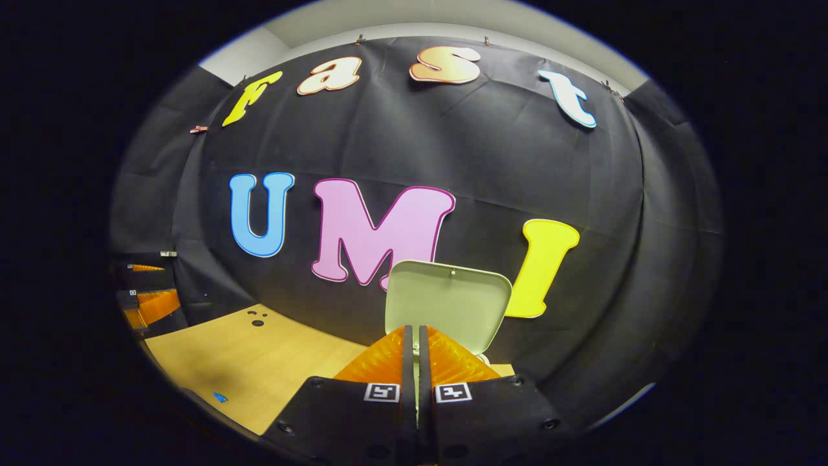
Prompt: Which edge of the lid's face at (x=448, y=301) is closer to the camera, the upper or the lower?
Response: Upper

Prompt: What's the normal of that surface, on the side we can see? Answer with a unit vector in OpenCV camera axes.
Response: [-0.25, 0.14, -0.96]

